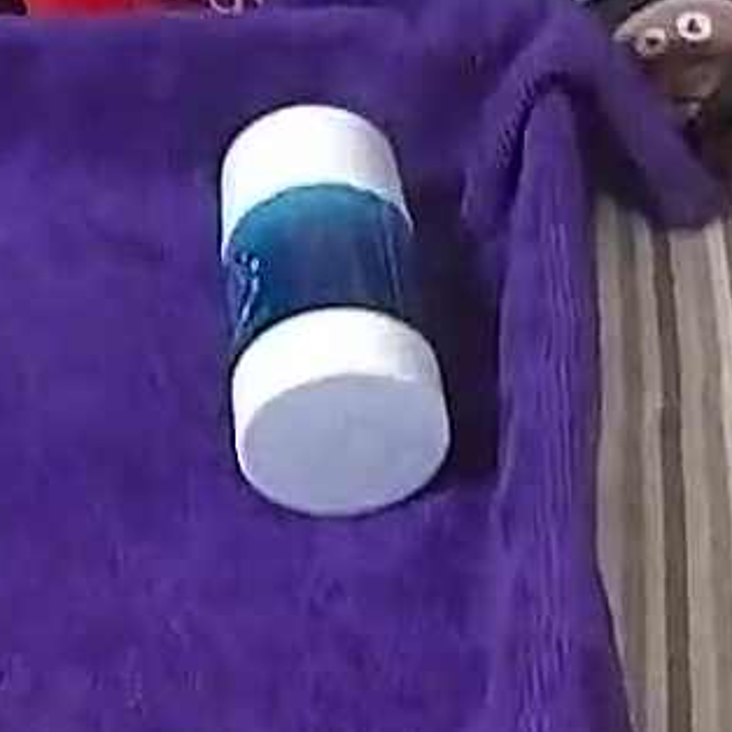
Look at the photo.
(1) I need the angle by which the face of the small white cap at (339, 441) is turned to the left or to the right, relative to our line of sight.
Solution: 5 degrees to the right
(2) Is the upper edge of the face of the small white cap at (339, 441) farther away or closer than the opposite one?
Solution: closer
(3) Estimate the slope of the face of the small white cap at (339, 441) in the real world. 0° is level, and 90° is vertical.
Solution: 87 degrees
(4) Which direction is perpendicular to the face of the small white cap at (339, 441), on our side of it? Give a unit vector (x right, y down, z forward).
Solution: x=0.08, y=0.67, z=-0.74
